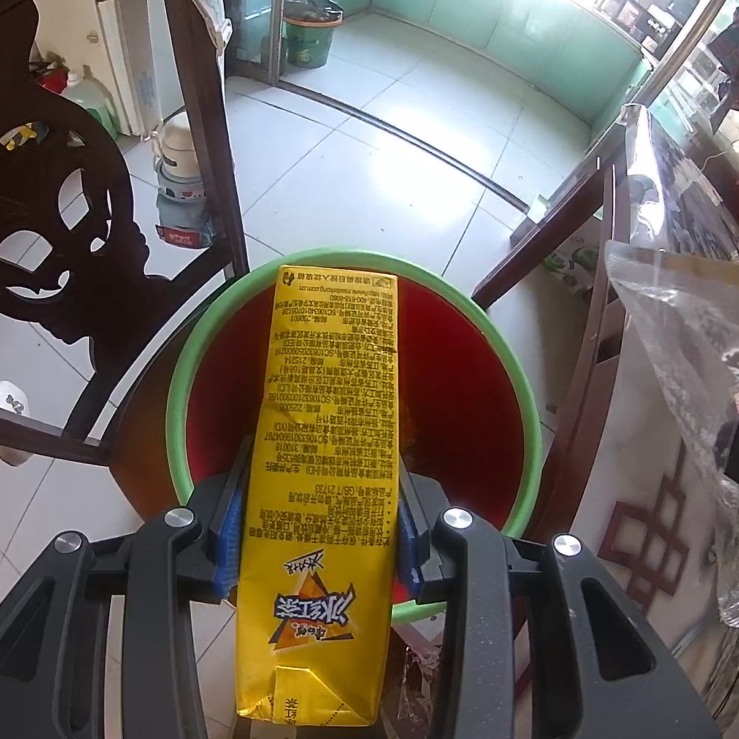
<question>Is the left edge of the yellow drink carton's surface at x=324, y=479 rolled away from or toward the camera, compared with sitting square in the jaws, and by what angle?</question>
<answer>0°</answer>
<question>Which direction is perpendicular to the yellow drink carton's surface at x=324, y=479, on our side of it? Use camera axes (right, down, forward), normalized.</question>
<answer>[0.13, -0.34, -0.93]</answer>
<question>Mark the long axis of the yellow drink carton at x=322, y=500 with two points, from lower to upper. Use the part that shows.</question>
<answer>x=302, y=725 and x=338, y=268</answer>
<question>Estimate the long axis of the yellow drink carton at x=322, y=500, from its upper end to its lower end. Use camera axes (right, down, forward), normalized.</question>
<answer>[-0.03, 0.94, -0.35]</answer>
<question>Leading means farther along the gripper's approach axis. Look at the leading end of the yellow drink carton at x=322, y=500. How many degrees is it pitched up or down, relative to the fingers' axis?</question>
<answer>up by 52°</answer>
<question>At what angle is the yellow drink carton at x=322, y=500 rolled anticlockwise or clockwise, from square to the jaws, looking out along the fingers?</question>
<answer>clockwise by 6°</answer>
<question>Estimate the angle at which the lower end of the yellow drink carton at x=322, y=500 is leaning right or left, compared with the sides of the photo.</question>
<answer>left by 5°</answer>
